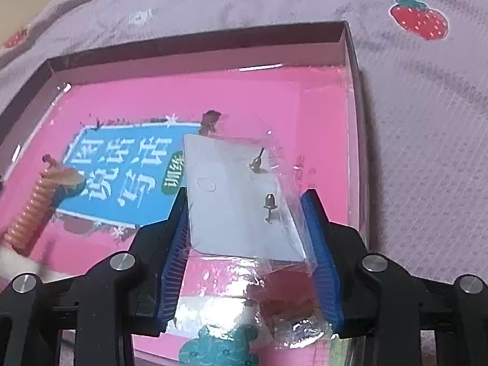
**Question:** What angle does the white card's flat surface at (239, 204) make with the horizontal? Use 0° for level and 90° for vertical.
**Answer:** 22°.

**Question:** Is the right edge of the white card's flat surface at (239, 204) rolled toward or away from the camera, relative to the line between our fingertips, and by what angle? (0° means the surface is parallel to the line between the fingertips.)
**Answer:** Away from the camera by 6°.

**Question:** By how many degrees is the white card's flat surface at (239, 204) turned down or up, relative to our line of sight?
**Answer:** Up by 40°.

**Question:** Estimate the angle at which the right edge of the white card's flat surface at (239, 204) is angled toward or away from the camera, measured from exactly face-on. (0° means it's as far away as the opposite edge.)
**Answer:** Away from the camera by 7°.

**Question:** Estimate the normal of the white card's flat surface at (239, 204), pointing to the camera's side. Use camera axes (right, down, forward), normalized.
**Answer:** x=0.10, y=-0.69, z=-0.72

